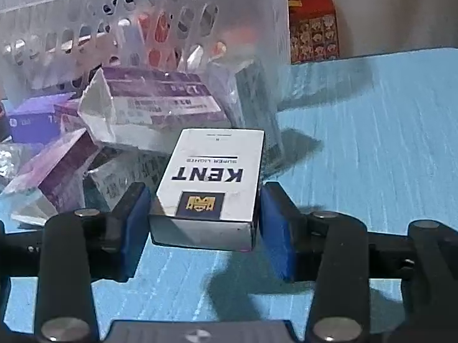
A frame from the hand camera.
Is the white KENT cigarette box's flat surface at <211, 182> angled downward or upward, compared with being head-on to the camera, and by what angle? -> up by 49 deg
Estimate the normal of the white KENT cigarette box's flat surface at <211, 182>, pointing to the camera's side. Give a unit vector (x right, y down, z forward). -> (-0.06, -0.77, -0.64)
